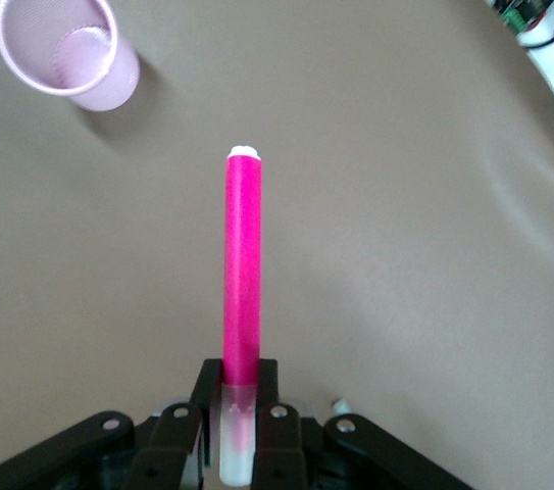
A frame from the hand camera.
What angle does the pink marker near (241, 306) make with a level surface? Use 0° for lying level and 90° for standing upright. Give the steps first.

Ends: upper (245, 146); lower (237, 485)
Axis, lower to upper (right, down, forward): [0.01, -0.99, 0.11]
Up: [0.12, 0.17, -0.98]
Result: 16°

